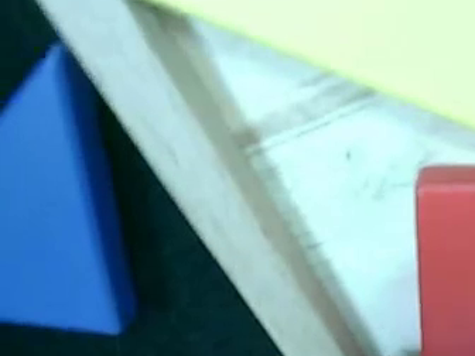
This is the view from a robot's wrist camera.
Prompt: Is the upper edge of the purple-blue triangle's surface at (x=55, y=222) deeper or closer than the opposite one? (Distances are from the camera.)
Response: Closer

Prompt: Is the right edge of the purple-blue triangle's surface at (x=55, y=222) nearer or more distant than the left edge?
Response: Nearer

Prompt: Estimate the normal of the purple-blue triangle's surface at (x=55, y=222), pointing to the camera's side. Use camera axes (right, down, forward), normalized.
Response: x=-0.28, y=0.37, z=-0.89

